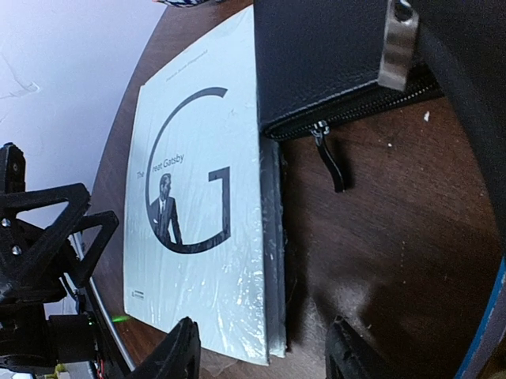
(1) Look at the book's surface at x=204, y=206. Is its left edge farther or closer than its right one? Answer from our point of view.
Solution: Farther
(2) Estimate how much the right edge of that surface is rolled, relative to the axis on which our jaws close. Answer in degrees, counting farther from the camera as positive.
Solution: -37
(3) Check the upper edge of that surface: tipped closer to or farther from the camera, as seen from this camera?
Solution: Farther
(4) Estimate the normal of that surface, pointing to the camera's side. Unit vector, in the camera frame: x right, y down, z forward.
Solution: x=-0.62, y=-0.16, z=-0.77
